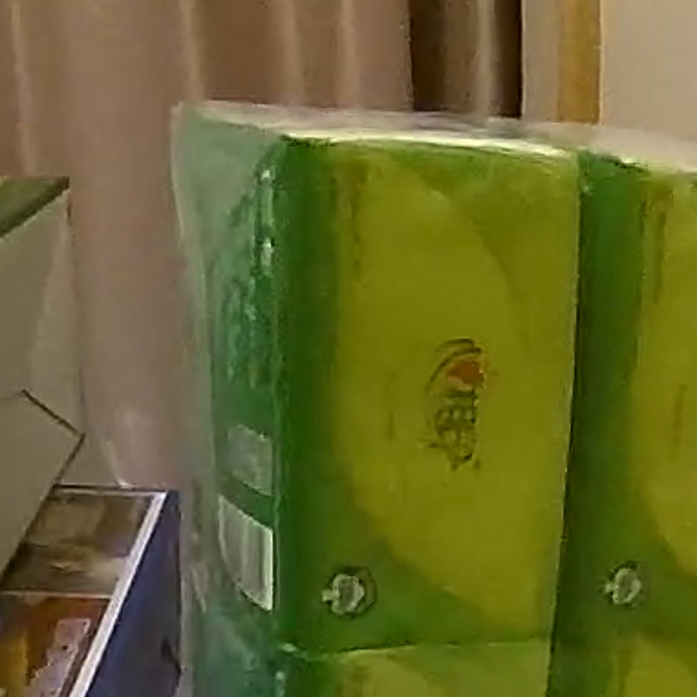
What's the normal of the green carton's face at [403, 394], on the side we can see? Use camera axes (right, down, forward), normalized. [0.31, 0.22, -0.93]
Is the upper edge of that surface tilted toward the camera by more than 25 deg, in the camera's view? no
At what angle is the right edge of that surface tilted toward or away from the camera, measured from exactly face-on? away from the camera by 21 deg
